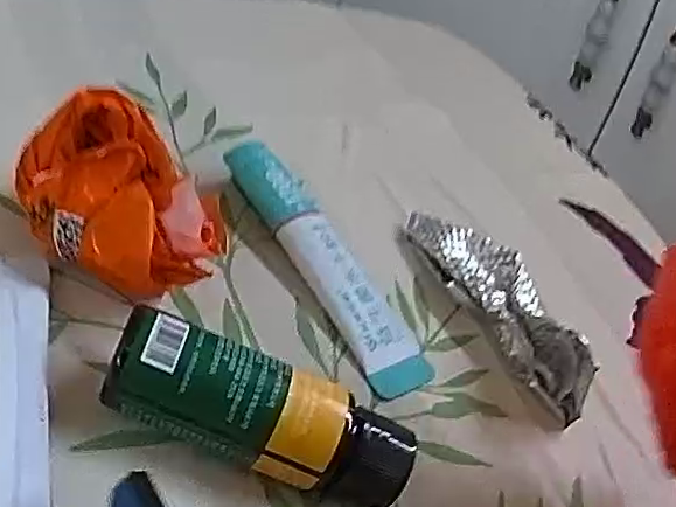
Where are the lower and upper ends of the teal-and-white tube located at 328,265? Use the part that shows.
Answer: 411,394 and 235,142
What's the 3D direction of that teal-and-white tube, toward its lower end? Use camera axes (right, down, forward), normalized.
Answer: [0.57, 0.76, -0.31]
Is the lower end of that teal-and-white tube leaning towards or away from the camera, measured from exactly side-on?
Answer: Towards.
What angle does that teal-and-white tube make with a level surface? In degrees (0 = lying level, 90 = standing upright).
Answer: 9 degrees.
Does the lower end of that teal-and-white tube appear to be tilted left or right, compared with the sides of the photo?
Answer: Right.
